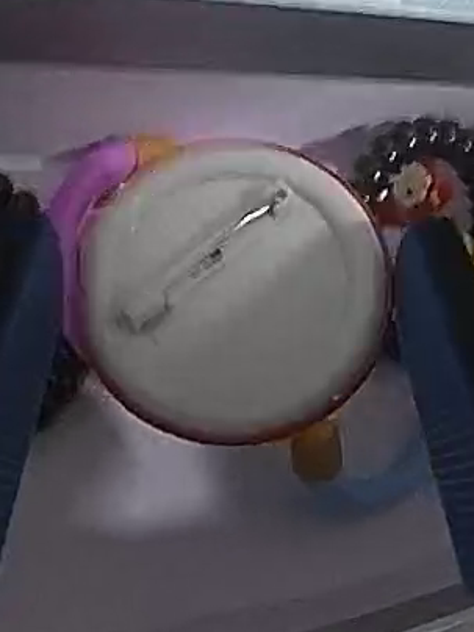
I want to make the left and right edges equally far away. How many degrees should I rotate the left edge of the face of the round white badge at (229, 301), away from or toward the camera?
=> Turn it toward the camera by 7°
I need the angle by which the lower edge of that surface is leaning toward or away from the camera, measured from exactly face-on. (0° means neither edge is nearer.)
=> Toward the camera by 13°
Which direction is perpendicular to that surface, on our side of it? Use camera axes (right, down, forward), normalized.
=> (-0.11, -0.20, -0.97)
